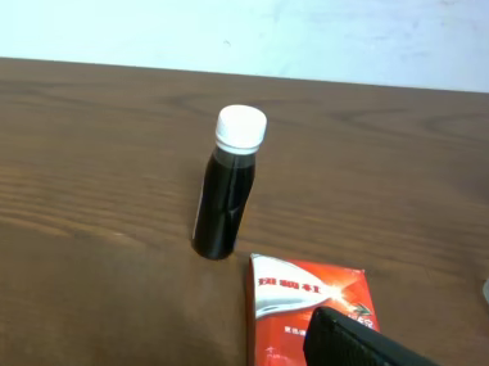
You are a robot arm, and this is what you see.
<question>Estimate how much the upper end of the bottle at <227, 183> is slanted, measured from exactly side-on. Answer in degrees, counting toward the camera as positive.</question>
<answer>37</answer>
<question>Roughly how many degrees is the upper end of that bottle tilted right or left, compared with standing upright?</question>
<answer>right by 2°</answer>
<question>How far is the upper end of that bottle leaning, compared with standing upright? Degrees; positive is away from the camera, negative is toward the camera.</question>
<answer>1</answer>
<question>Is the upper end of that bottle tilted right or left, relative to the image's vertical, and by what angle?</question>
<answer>right by 16°</answer>
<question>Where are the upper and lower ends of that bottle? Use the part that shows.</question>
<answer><248, 106> and <206, 257></answer>
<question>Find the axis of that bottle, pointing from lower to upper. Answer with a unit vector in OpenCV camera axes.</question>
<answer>[0.23, -0.79, -0.57]</answer>
